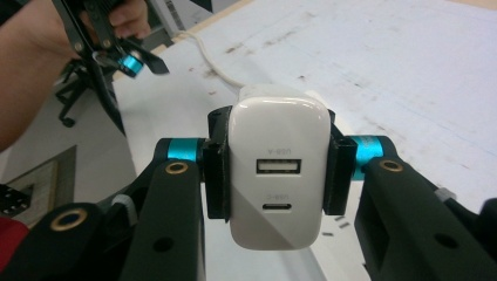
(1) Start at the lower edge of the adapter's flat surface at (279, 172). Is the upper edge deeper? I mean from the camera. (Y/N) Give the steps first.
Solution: Normal (right, down, forward): [-0.02, 0.27, -0.96]
Result: N
